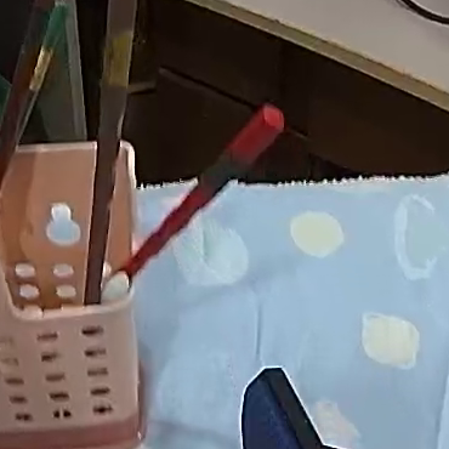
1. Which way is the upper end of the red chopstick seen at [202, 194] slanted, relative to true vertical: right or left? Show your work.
Ends: upper [280, 111]; lower [122, 276]
Axis, lower to upper (right, down, forward): x=0.51, y=-0.48, z=-0.71
Up: x=0.01, y=-0.75, z=-0.66
Result: Right.
